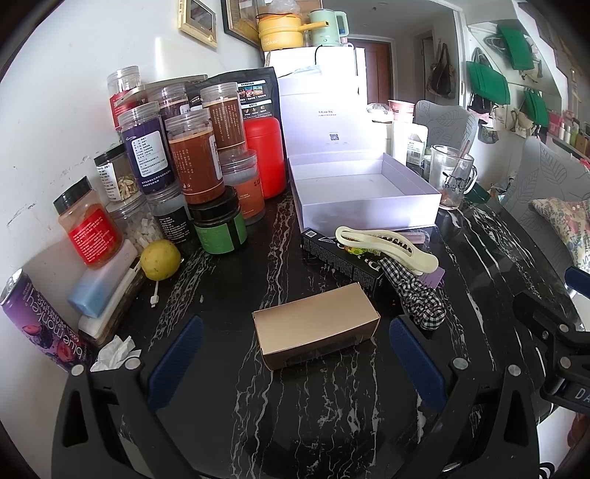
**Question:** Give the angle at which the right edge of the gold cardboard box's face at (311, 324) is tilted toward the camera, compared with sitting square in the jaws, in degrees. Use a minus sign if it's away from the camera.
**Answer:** 5

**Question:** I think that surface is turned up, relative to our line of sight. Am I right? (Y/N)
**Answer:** Y

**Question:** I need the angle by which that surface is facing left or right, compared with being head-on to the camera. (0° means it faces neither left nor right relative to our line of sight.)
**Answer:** Left by 1 degree.

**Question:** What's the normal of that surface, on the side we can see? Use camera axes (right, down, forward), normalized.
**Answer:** (-0.08, -0.78, -0.62)

